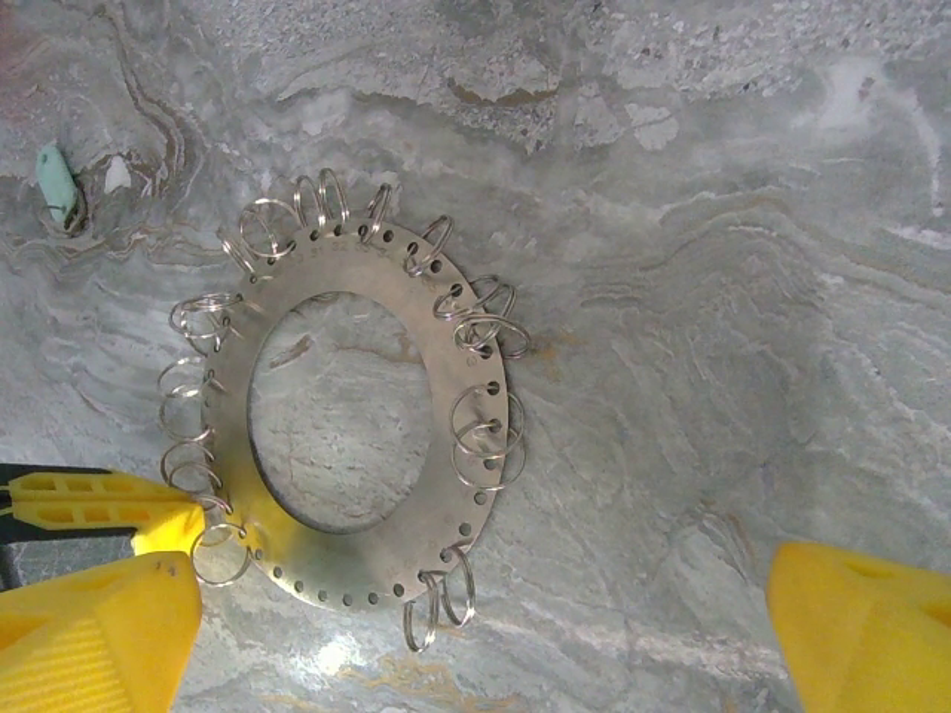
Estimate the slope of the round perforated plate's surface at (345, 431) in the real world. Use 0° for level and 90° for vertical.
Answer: 0°
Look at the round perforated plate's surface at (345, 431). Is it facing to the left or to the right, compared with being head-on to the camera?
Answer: left
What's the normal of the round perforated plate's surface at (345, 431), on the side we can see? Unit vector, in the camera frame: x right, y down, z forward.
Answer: [-0.47, -0.04, -0.88]
